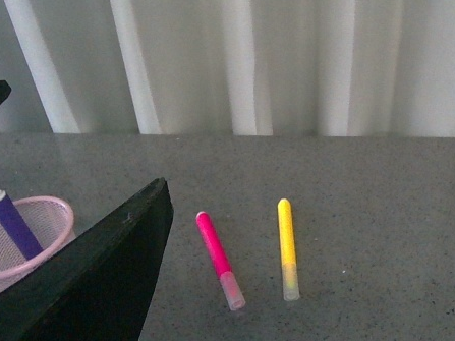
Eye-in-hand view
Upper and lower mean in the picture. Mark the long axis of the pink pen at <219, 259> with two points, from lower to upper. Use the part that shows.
<239, 309> and <199, 212>
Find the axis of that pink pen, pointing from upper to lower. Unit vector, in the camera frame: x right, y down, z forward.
[0.33, 0.60, -0.73]
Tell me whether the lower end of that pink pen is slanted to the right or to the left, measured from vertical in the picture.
right
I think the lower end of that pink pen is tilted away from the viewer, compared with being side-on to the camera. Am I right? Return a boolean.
false
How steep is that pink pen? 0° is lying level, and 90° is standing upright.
3 degrees
